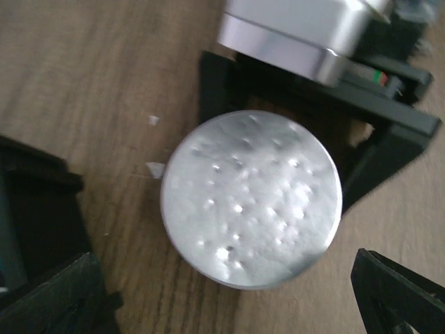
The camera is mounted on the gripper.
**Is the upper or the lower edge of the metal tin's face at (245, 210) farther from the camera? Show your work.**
Normal (right, down, forward): [-0.14, -0.33, -0.93]
Result: Upper.

